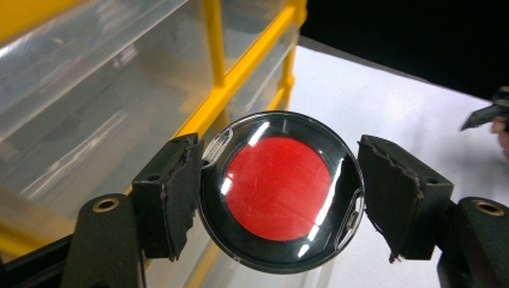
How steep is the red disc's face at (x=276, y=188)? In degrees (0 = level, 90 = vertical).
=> 9°
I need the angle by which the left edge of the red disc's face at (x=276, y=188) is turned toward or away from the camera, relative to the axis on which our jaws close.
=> 1° toward
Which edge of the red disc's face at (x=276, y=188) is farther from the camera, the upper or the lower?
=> Upper
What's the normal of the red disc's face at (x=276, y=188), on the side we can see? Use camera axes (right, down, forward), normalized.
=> (0.02, -0.44, -0.90)
